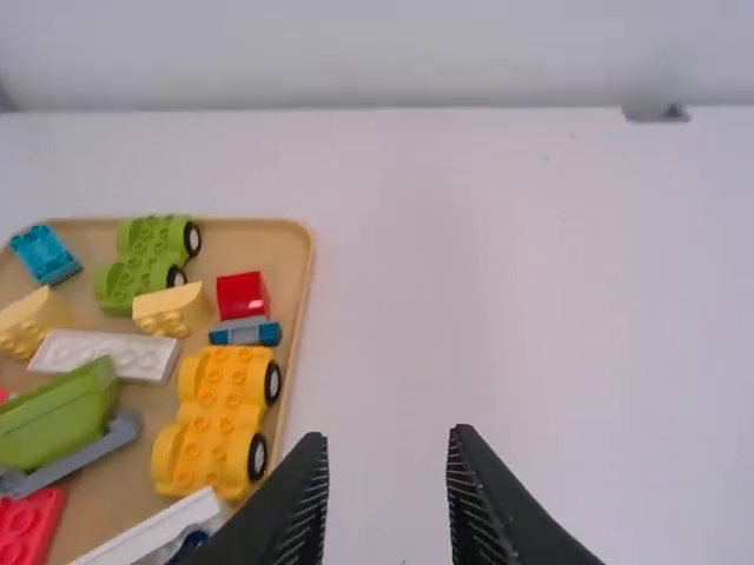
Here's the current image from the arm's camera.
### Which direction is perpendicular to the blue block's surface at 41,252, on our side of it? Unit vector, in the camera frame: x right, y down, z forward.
x=-0.01, y=-0.59, z=-0.81

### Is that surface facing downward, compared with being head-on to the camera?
nope

